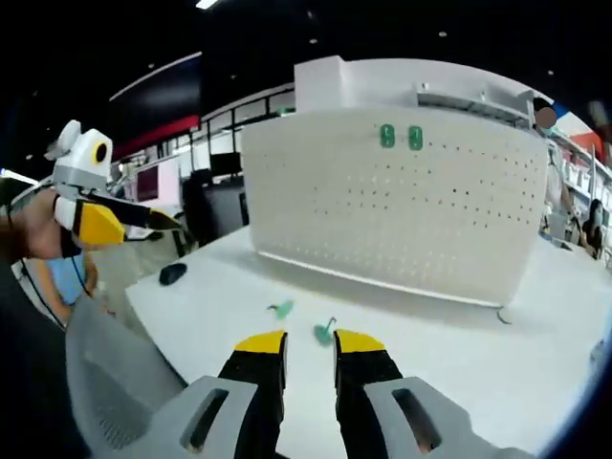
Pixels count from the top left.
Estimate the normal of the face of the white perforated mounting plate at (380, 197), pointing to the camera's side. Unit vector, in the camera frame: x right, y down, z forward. x=-0.51, y=0.33, z=-0.80
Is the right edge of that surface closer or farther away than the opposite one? Closer.
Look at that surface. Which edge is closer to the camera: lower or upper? Upper.
